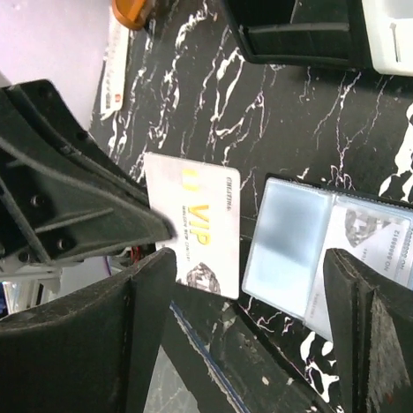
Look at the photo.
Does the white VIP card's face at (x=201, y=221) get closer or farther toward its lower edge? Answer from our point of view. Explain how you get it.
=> Normal (right, down, forward): x=-0.44, y=0.46, z=-0.77
Result: Farther
